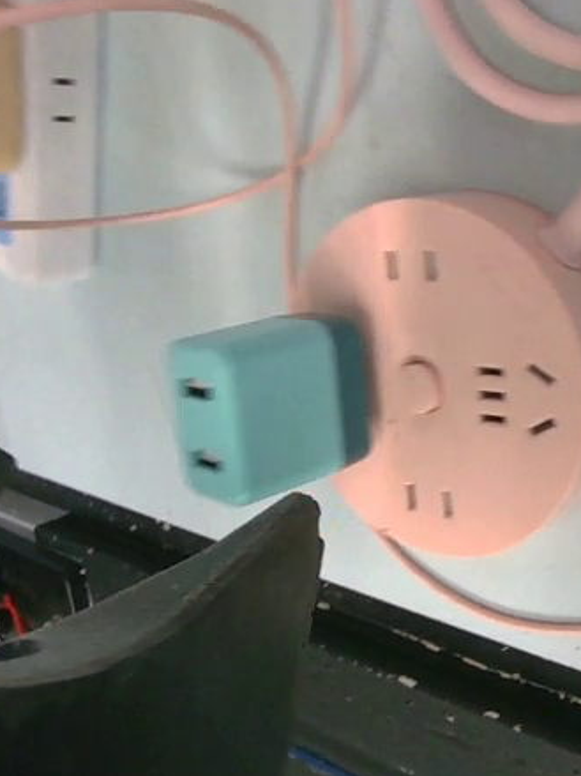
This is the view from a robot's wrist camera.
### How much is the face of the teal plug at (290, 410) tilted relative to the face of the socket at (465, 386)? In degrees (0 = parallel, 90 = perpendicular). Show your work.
Normal (right, down, forward): [0.60, 0.06, -0.80]
Other normal: [-0.71, 0.24, -0.67]
Result: 83 deg

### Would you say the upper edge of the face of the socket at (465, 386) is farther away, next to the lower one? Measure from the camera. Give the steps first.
Normal (right, down, forward): [-0.71, 0.24, -0.67]
Result: No

